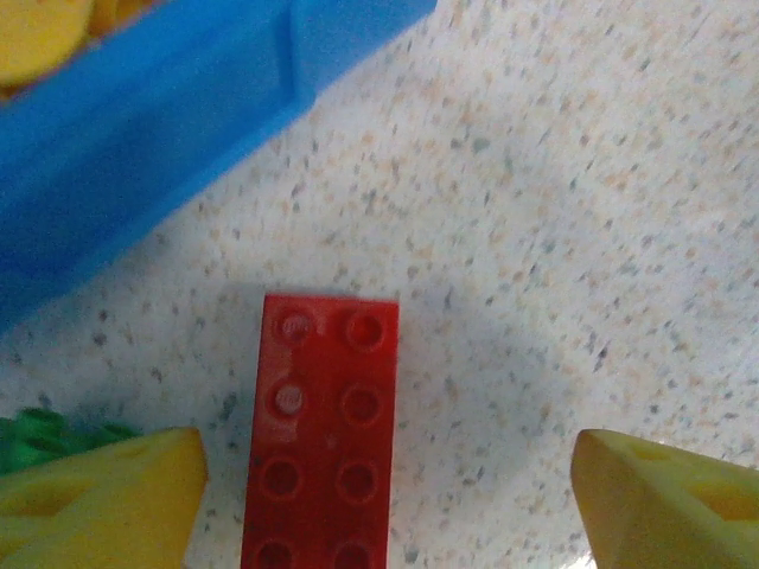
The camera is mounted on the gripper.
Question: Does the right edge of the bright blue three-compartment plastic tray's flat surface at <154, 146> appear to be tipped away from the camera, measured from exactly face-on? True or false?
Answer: true

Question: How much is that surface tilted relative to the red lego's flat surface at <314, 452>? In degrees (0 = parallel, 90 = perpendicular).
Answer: 89 degrees

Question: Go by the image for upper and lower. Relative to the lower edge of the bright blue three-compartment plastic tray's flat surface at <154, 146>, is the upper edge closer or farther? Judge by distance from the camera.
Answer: closer

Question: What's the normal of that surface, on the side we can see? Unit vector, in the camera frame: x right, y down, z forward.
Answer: [0.65, 0.76, -0.10]

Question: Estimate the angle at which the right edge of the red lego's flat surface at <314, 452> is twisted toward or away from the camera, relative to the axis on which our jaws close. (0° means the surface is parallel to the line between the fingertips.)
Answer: away by 4 degrees

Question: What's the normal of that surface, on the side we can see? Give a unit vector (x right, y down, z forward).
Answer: [0.04, -0.13, -0.99]

